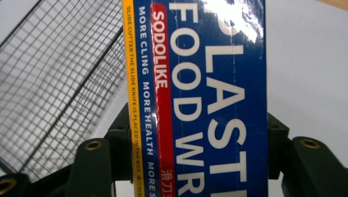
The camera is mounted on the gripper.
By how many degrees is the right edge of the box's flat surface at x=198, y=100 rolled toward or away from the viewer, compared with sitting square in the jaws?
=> Away from the viewer by 1 degree
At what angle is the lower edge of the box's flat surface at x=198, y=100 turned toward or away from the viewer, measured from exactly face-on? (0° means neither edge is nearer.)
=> Away from the viewer by 6 degrees
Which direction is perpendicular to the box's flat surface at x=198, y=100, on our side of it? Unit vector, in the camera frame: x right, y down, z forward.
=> x=0.03, y=0.09, z=-1.00
